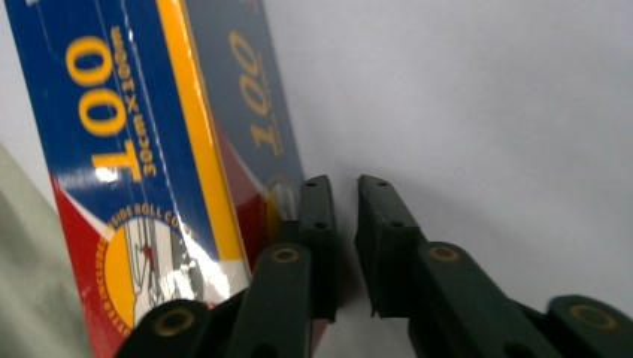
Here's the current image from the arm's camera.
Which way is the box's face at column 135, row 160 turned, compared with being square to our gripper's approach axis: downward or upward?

Upward

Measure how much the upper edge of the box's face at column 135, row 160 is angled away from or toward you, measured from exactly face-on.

Toward me by 4 degrees

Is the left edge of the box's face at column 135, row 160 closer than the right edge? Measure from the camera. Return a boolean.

False

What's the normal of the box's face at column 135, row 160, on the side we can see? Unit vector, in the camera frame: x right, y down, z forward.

x=-0.26, y=0.10, z=-0.96

